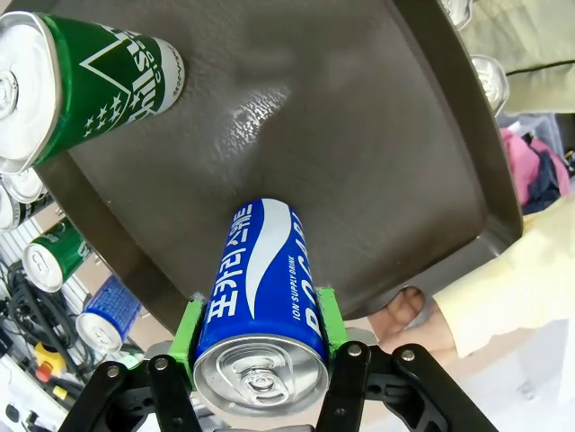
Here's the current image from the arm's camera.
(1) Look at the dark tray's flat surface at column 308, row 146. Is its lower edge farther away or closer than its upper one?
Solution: farther away
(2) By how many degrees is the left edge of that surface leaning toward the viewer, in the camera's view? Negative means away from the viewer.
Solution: 6
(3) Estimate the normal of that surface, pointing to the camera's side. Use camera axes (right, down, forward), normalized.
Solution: x=0.05, y=0.41, z=-0.91
